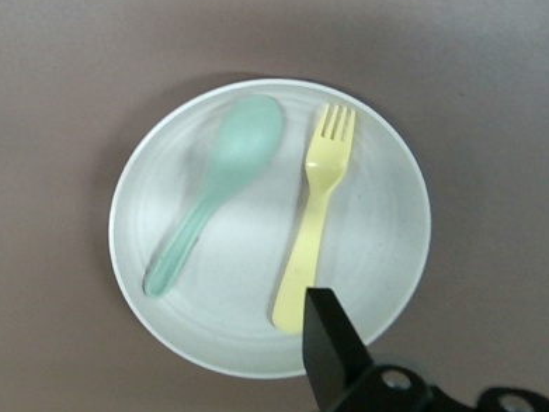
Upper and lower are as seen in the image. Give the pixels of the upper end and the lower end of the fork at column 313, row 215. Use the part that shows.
column 341, row 105 and column 283, row 331

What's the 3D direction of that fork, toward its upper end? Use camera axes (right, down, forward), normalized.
(0.23, -0.91, -0.33)

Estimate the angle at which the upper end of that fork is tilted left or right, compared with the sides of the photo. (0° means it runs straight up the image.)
15 degrees right.

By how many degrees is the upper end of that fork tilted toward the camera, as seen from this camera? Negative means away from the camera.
20

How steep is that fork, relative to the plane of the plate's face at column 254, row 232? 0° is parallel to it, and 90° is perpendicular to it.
1 degree.

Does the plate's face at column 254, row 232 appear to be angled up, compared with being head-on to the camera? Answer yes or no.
No.

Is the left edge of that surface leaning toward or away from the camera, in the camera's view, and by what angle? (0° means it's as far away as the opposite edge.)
8 degrees toward.

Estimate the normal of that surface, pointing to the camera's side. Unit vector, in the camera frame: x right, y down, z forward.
(0.15, 0.36, -0.92)

